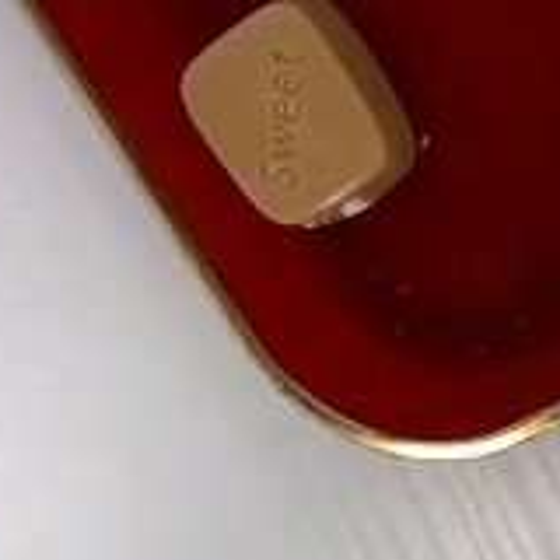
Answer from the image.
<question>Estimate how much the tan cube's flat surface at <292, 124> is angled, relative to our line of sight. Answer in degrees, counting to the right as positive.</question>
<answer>-22</answer>
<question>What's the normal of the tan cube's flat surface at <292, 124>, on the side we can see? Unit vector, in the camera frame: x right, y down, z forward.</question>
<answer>(-0.39, 0.17, -0.91)</answer>
